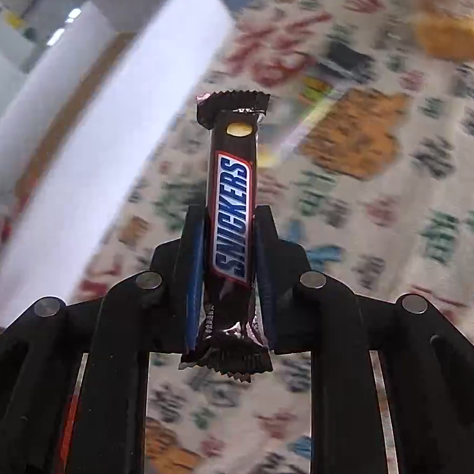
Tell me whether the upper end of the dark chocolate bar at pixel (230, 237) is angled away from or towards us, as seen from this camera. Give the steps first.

Ends: upper (233, 91); lower (226, 380)
Axis, lower to upper (right, down, forward): (0.02, -0.97, 0.22)
Result: Away

